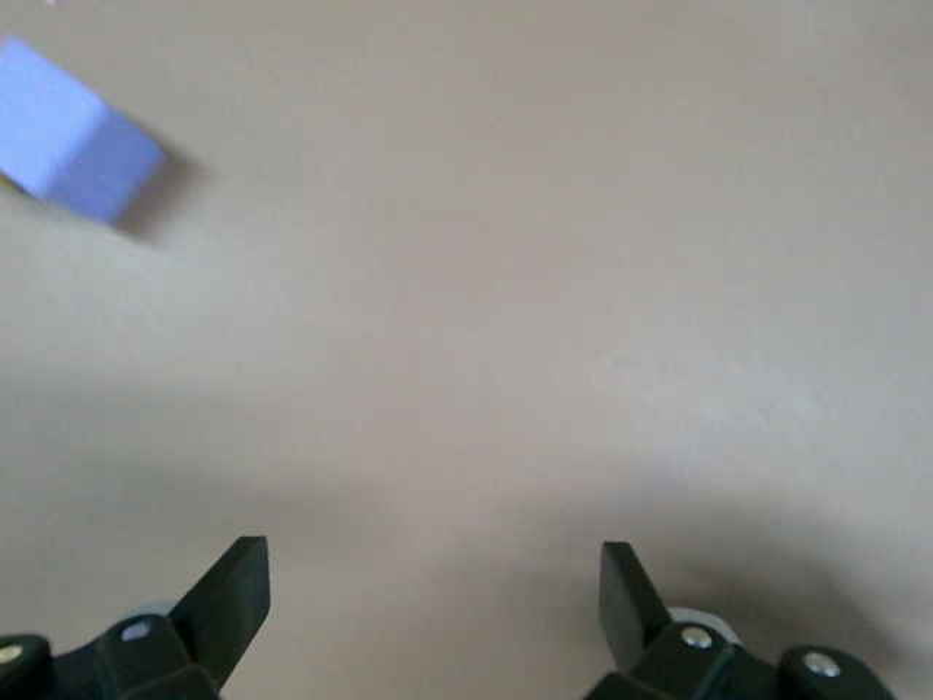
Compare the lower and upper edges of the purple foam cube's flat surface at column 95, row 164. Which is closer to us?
the upper edge

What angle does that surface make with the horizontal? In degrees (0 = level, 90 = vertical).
89°

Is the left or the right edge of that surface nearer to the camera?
the left edge

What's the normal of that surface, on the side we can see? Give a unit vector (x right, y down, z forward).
x=0.83, y=0.56, z=-0.01

